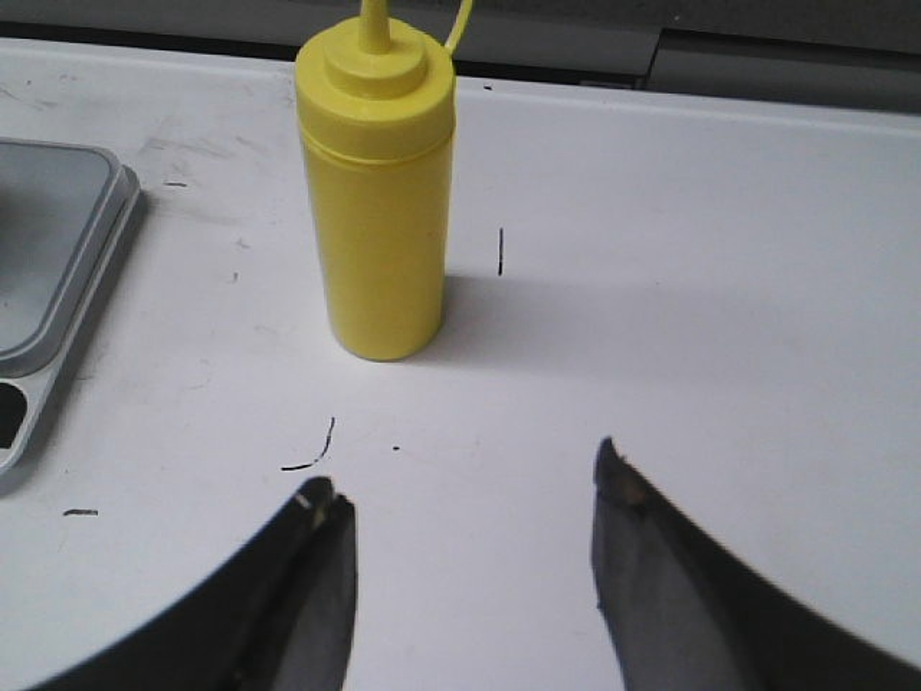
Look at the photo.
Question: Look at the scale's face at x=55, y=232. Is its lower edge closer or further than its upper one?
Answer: Closer

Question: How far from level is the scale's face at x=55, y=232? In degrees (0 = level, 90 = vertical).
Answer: 2 degrees

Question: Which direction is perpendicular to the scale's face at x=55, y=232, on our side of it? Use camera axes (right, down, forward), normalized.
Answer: x=0.10, y=-0.53, z=-0.84

